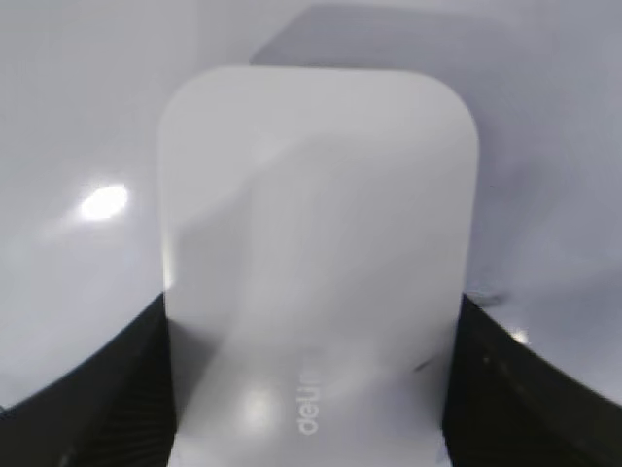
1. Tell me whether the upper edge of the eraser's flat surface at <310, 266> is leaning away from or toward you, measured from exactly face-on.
Toward.
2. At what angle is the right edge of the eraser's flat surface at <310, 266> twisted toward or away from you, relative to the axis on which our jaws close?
1° toward.
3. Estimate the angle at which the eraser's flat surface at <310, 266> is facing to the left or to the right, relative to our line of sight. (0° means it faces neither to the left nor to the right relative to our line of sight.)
0°.
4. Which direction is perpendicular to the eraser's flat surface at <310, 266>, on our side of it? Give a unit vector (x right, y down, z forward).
x=0.00, y=0.25, z=-0.97
